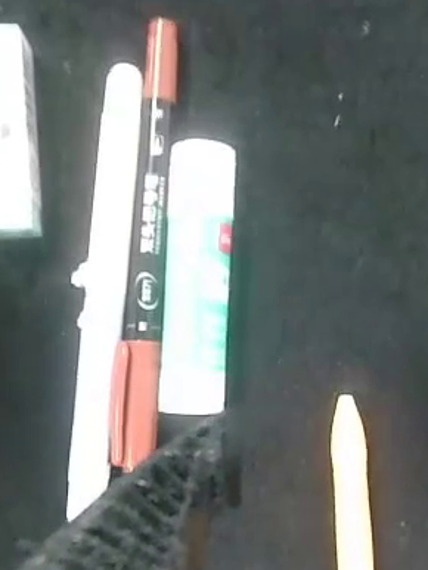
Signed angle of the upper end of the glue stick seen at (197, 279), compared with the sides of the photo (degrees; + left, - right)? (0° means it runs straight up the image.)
-3
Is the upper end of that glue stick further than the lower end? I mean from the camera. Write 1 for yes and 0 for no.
1
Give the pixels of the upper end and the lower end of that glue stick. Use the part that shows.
(203, 139) and (190, 414)
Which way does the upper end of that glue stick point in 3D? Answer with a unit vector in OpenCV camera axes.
(0.05, -0.99, 0.14)
